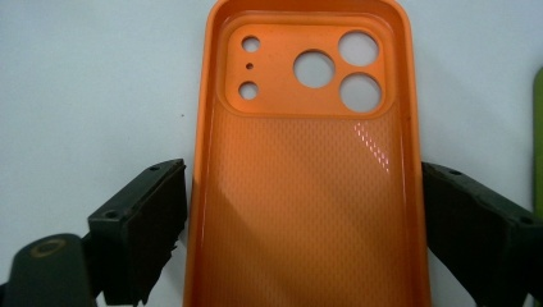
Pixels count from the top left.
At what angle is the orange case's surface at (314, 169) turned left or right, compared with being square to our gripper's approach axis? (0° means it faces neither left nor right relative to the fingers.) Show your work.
Normal (right, down, forward): [-0.03, -0.21, -0.98]
Fingers: [-0.01, -0.31, 0.95]
Result: left by 2°
